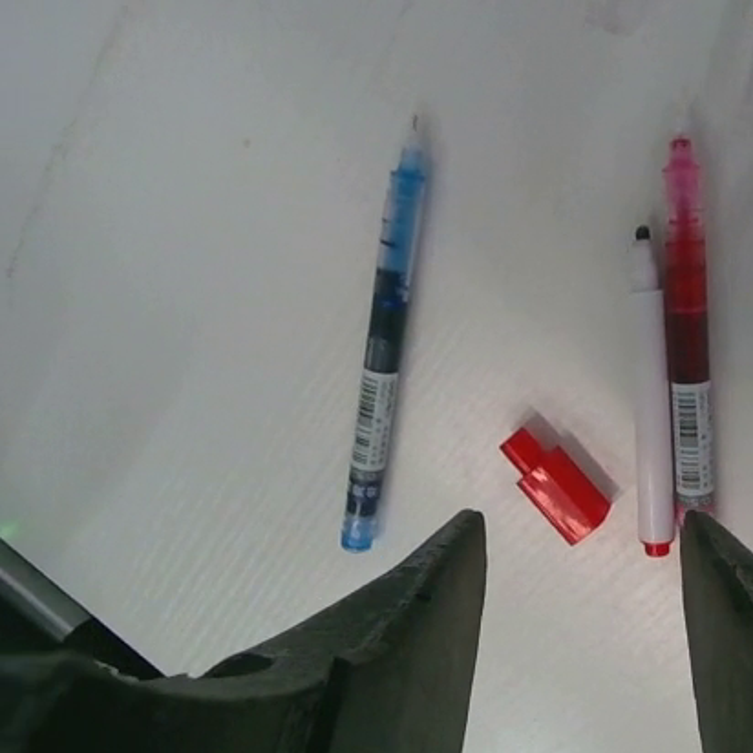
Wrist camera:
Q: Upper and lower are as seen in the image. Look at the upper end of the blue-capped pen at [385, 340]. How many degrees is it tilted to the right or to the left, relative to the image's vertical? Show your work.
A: Ends: upper [416, 118]; lower [356, 551]
Result: to the right by 8 deg
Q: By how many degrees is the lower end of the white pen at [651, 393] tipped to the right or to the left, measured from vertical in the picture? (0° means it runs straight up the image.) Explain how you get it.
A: Ends: lower [659, 556]; upper [643, 225]
Result: to the right by 3 deg
